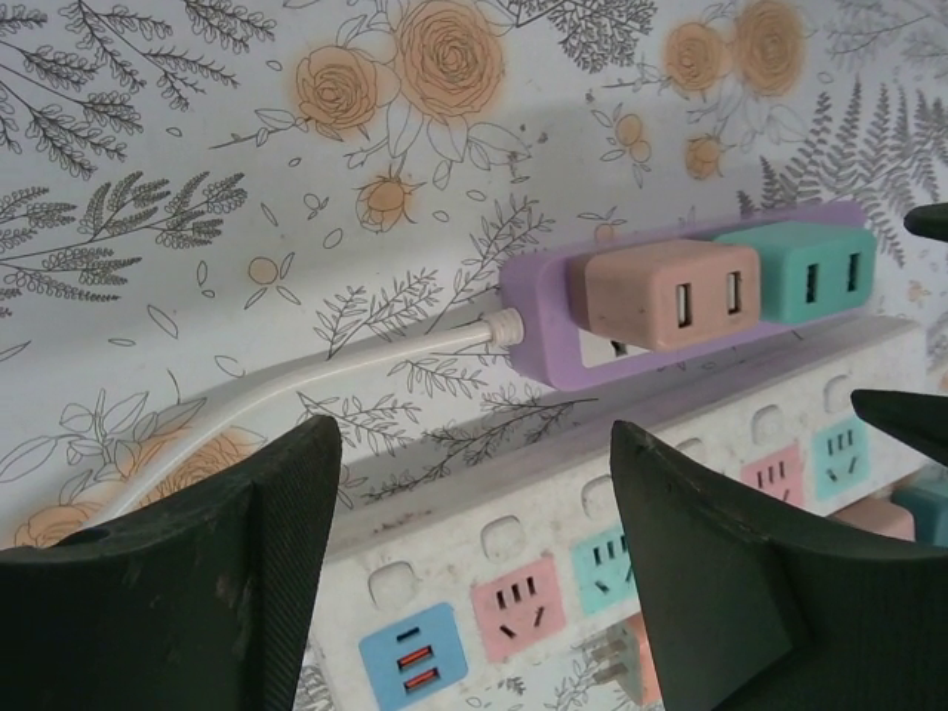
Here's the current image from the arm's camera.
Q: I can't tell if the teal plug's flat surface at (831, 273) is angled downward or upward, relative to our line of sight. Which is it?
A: Down
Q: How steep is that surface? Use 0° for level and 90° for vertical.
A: 4 degrees
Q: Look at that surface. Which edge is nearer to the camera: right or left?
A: Left
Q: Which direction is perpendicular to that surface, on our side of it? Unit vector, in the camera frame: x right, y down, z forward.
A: (0.37, 0.24, -0.90)
